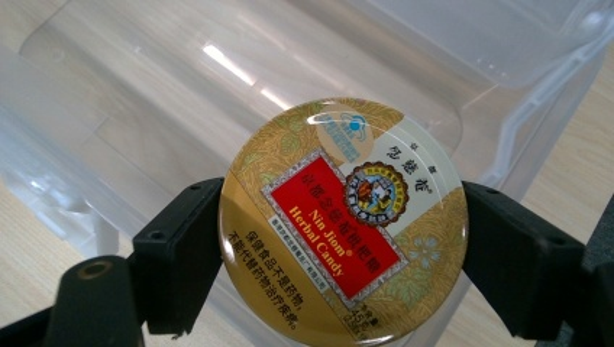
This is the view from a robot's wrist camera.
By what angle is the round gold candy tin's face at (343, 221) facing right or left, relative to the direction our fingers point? 1° left
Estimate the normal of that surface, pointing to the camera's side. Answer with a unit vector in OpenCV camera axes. x=-0.01, y=-0.11, z=-0.99
